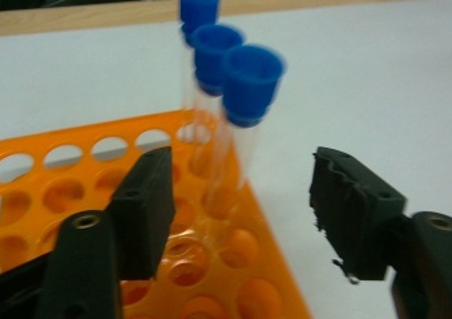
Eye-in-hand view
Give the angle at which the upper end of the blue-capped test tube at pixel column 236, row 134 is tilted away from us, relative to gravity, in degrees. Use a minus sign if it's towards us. -1
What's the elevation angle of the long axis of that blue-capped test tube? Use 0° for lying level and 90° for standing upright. 88 deg
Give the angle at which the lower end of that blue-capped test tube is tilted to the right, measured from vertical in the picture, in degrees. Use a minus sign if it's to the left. -13
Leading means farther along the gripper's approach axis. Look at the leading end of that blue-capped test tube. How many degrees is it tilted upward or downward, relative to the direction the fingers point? 53 deg down
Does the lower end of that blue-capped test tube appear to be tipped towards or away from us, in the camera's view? away
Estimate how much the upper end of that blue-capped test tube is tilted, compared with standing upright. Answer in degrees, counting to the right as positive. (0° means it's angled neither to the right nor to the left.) 2
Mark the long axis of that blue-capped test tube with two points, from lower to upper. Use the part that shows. column 217, row 217 and column 257, row 46
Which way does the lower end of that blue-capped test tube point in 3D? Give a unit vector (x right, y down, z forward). (-0.12, 0.58, 0.80)
